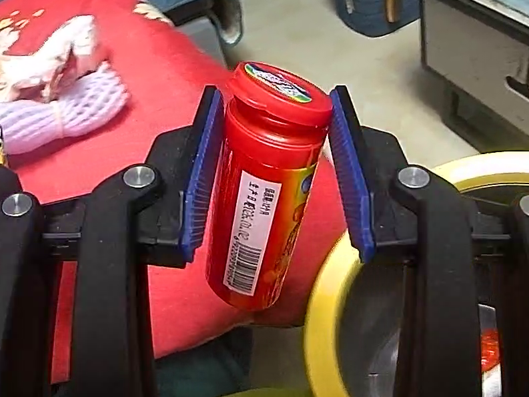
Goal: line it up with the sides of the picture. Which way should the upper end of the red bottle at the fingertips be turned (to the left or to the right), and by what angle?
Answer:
Turn it 14 degrees left.
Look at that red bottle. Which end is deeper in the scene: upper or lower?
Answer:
Lower.
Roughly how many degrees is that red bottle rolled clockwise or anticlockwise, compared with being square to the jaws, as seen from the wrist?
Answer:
11 degrees clockwise.
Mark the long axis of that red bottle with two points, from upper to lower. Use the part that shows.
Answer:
(x=290, y=69) and (x=233, y=307)
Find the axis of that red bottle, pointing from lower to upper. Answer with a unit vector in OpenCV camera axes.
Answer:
x=0.18, y=-0.75, z=-0.63
